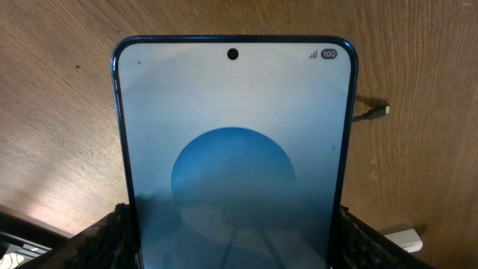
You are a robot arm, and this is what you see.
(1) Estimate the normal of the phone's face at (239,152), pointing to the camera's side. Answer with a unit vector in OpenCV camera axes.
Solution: [-0.05, 0.27, -0.96]
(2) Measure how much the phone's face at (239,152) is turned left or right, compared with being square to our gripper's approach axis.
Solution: left by 3 degrees
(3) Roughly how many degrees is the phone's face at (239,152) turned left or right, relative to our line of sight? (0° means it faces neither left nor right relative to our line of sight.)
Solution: left by 3 degrees
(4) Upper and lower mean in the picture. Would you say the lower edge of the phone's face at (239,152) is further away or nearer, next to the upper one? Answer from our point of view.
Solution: further away
